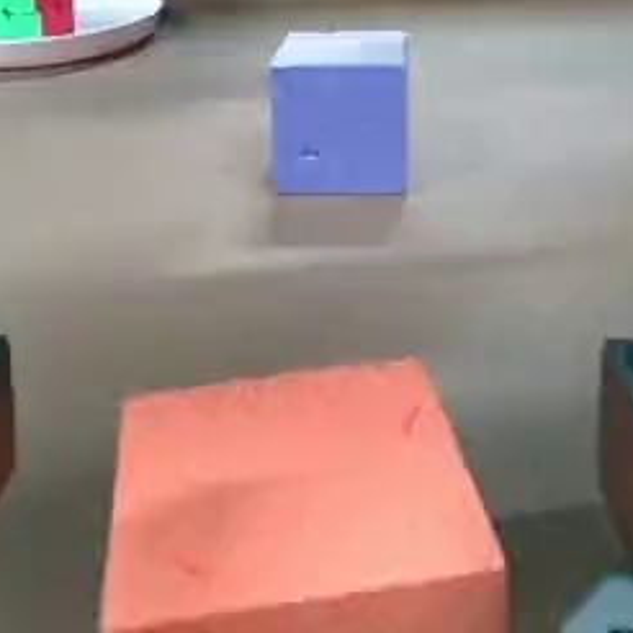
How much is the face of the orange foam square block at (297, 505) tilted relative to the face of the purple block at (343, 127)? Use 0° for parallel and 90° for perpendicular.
88 degrees

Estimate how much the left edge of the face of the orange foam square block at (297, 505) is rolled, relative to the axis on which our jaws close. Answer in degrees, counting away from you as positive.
1

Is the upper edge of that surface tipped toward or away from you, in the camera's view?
Away

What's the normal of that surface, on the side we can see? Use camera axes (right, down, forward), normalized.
[-0.04, -0.86, -0.51]

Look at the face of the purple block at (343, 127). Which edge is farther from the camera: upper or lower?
Lower

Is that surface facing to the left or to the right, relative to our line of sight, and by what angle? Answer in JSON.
{"direction": "left", "degrees": 4}

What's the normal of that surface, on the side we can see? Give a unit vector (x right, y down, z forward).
[-0.09, 0.54, -0.84]

